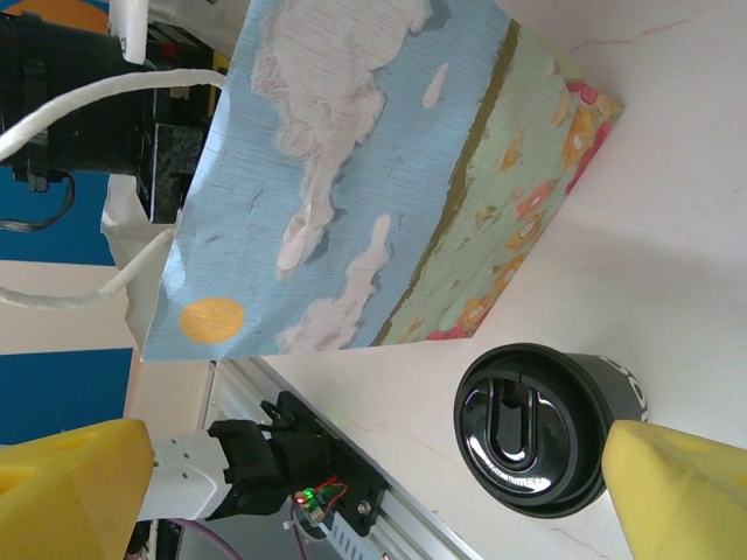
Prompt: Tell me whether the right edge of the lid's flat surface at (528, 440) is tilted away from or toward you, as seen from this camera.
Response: toward

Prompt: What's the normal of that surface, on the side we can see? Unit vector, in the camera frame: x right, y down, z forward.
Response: [-0.72, -0.01, -0.70]

